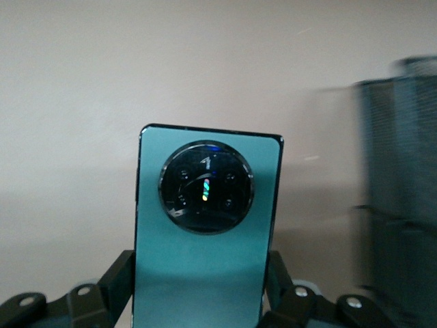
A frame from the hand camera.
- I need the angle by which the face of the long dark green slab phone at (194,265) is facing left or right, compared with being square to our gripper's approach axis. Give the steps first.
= Normal (right, down, forward): [-0.02, 0.14, -0.99]
Fingers: [0.00, -0.11, 0.99]
Result: 1 degree left.
